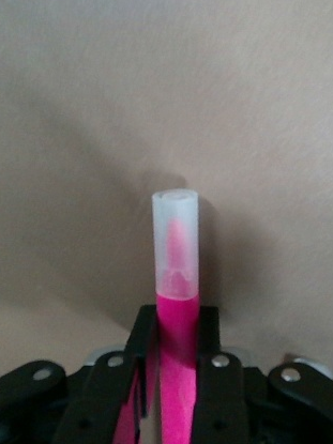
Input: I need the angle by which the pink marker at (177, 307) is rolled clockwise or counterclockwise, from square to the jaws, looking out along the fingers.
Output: 2° clockwise
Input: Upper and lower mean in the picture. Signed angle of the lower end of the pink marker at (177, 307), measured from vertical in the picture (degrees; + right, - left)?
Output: 0
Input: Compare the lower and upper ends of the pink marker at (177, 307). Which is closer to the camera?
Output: the upper end
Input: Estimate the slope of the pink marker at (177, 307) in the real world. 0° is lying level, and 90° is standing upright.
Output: 4°
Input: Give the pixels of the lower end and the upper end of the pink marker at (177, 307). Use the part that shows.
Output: (177, 443) and (177, 189)
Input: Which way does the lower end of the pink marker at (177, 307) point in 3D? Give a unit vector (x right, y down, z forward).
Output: [0.01, 0.97, 0.25]
